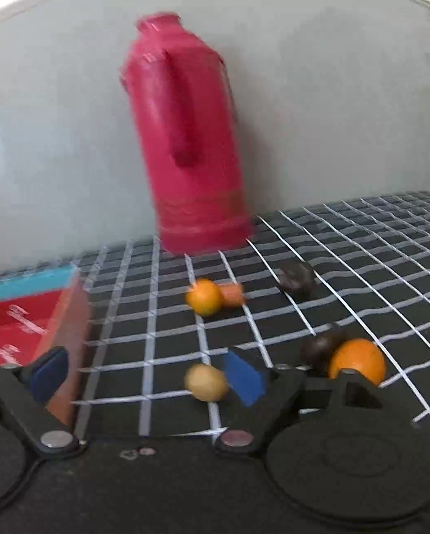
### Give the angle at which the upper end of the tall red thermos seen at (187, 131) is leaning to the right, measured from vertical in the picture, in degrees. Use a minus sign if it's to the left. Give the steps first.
Ends: upper (158, 12); lower (209, 253)
Result: -12

